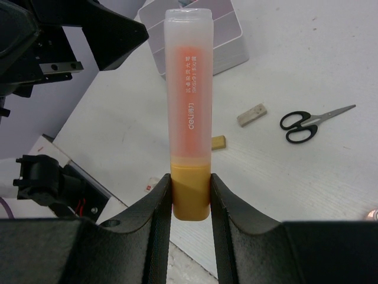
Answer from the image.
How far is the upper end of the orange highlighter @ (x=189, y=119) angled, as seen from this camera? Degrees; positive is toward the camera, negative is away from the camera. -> 17
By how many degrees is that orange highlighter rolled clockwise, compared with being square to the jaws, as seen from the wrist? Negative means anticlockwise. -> -1
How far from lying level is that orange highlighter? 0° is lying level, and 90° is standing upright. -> 40°
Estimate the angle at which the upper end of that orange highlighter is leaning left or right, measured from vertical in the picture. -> 1° left
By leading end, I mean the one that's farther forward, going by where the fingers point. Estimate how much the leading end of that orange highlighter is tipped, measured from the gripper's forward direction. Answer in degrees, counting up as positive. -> 60
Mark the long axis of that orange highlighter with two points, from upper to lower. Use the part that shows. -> (x=186, y=9) and (x=191, y=220)
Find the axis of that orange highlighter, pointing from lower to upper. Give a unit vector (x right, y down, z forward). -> (-0.02, -0.94, -0.34)
